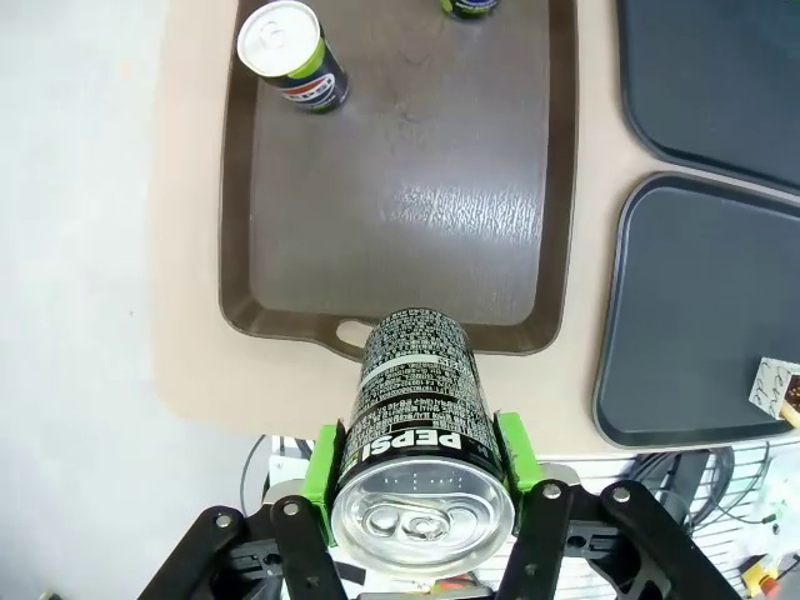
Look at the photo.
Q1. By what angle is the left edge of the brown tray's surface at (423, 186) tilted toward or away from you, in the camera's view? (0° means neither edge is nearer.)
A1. 0°.

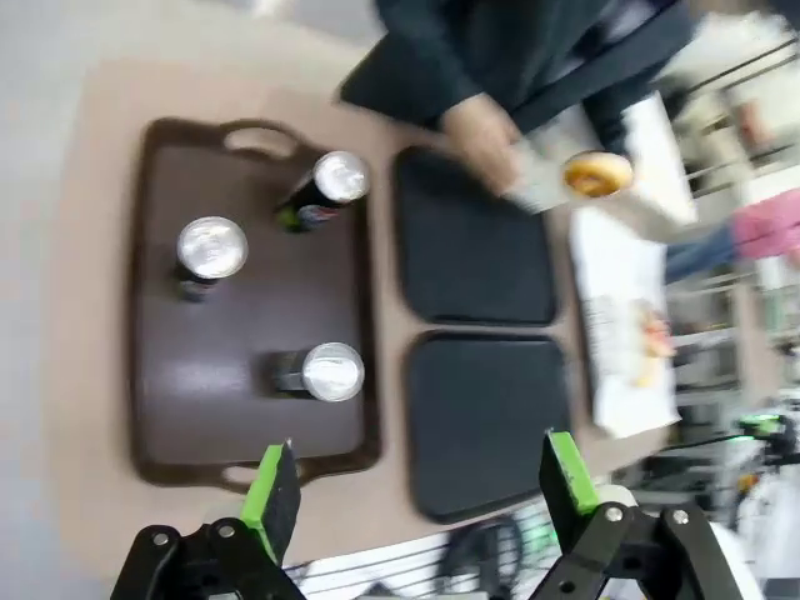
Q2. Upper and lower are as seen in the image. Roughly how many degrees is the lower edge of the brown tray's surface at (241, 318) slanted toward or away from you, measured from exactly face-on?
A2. Toward me by 8°.

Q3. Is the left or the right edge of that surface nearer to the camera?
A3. The left edge.

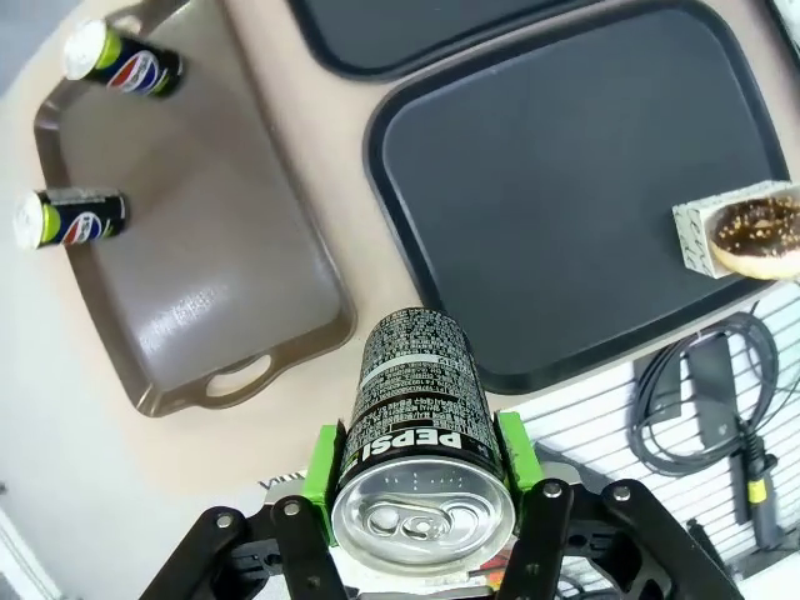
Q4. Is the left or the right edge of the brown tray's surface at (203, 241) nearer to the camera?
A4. The right edge.

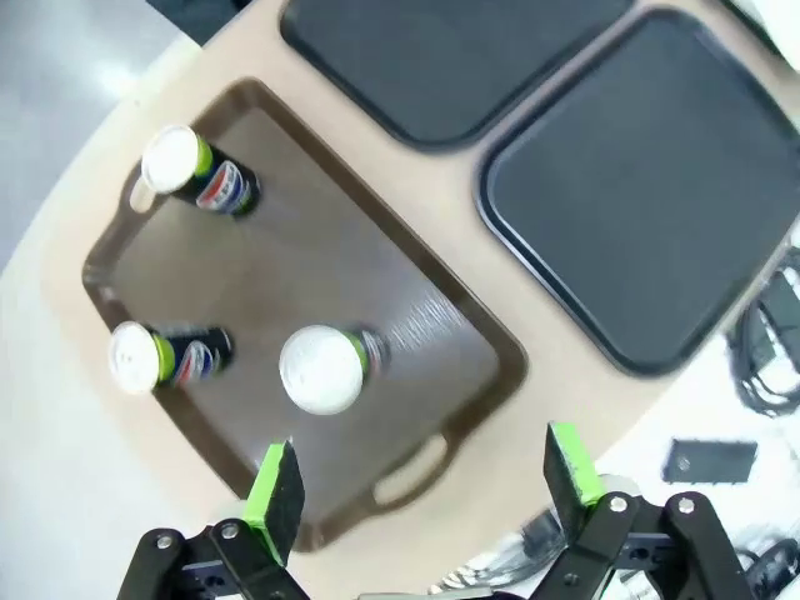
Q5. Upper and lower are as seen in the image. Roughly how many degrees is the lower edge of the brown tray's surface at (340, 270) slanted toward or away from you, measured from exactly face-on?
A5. Toward me by 4°.

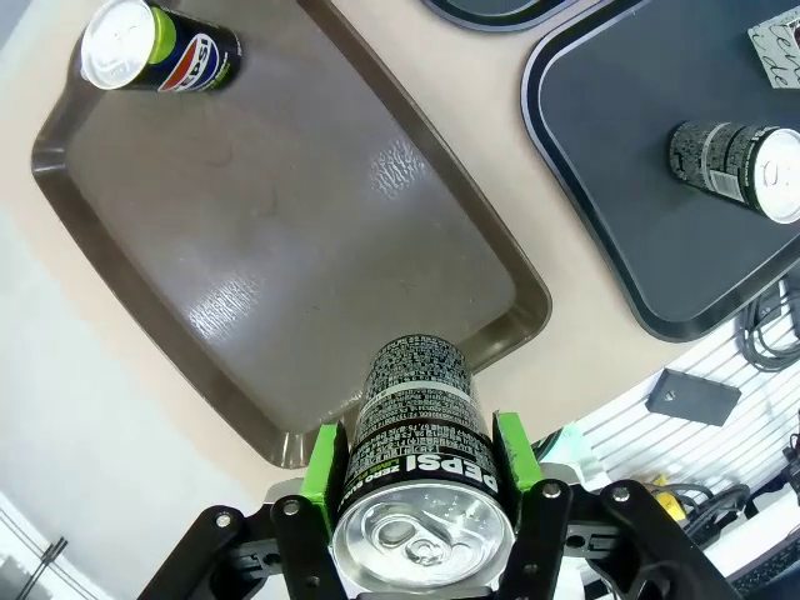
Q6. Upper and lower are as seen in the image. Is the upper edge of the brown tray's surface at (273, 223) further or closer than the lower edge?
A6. Closer.

